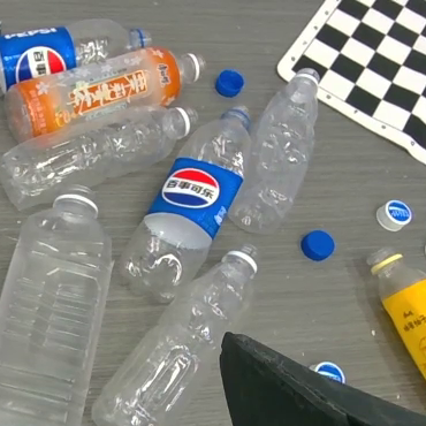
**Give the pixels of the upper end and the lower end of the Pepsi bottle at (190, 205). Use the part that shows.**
(242, 106) and (143, 296)

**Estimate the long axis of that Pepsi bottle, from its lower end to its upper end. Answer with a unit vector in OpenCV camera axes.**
x=0.33, y=-0.71, z=0.62

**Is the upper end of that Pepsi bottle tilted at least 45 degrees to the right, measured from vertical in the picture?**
No.

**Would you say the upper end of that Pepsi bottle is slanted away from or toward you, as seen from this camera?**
Away from me.

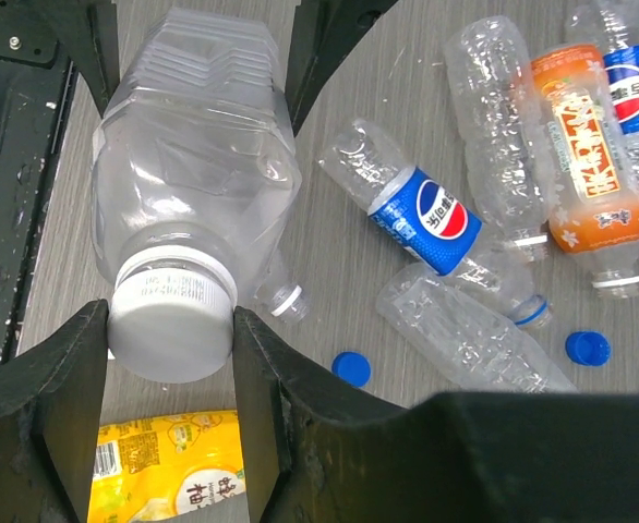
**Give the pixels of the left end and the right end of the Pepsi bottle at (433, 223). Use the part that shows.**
(335, 138) and (547, 323)

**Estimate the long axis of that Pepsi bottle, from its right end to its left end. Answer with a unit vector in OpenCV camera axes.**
x=-0.73, y=-0.66, z=-0.20

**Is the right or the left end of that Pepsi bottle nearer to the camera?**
The left end.

